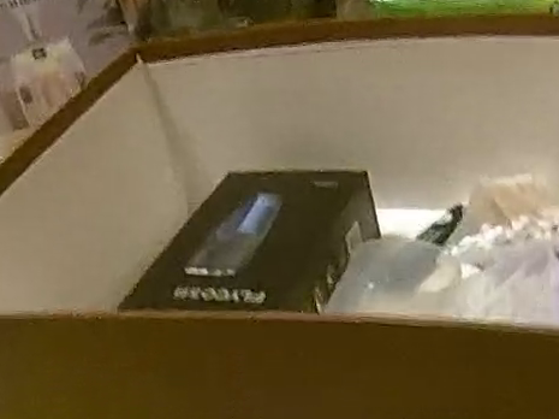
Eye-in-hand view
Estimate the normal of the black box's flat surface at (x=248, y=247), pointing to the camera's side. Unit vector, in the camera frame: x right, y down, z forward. (-0.21, -0.84, -0.49)
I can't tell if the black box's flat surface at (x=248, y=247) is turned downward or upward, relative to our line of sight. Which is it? Upward
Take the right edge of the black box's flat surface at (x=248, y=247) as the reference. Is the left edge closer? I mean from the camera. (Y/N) N
